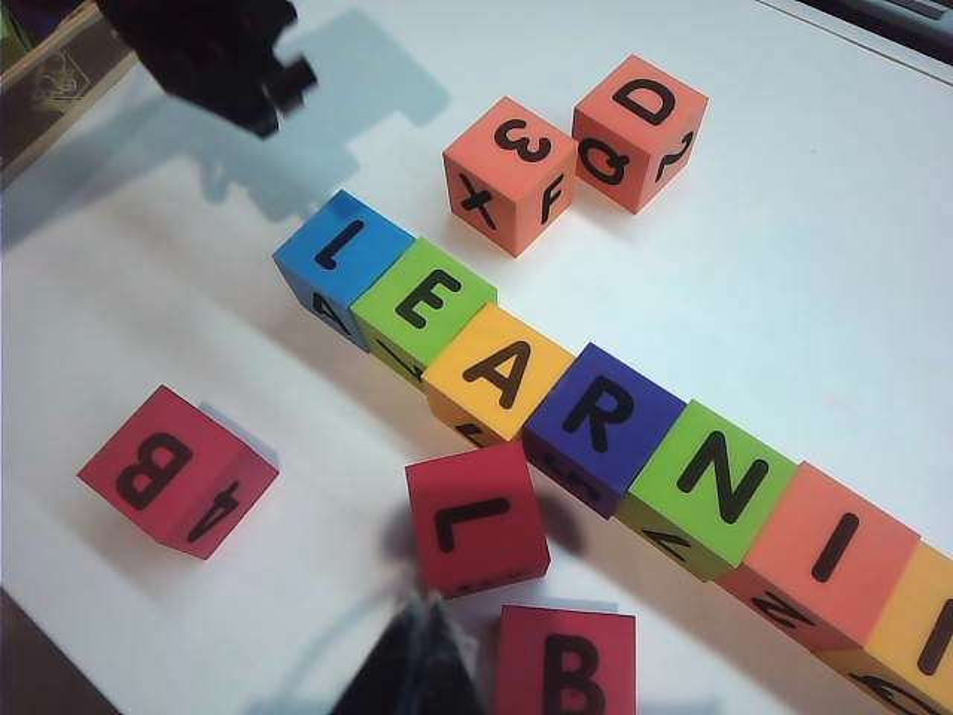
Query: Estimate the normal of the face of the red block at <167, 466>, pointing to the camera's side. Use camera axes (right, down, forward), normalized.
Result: [-0.03, -0.40, -0.92]
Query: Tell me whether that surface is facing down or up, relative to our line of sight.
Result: up
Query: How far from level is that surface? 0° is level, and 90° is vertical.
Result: 1 degree
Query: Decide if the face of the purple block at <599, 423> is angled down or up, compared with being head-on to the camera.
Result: up
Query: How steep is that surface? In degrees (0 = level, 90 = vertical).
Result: 1 degree
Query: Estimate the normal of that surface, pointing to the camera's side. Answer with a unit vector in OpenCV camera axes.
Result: [-0.06, -0.41, -0.91]
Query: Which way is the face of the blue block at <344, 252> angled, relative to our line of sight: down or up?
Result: up
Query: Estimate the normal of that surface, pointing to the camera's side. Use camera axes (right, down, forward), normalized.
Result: [-0.05, -0.42, -0.91]
